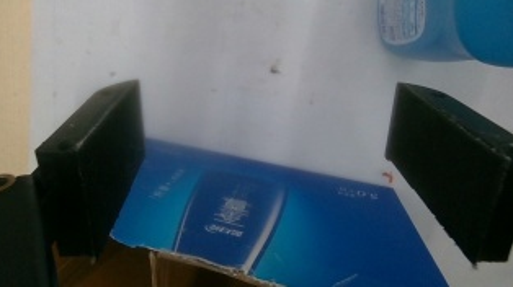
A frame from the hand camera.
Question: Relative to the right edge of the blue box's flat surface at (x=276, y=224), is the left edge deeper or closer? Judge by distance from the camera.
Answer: closer

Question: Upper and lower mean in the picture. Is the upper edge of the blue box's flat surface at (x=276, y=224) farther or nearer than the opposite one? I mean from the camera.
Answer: farther

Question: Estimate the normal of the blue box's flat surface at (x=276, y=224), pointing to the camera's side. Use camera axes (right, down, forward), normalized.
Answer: x=0.16, y=-0.94, z=-0.29

